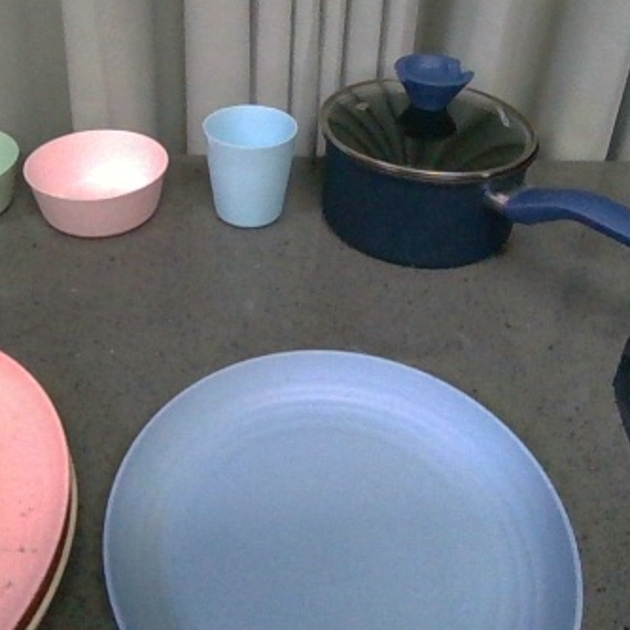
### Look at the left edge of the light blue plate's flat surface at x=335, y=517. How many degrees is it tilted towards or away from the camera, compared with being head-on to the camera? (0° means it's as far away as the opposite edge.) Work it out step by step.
Normal (right, down, forward): (0.07, -0.75, -0.66)
Result: 6° towards

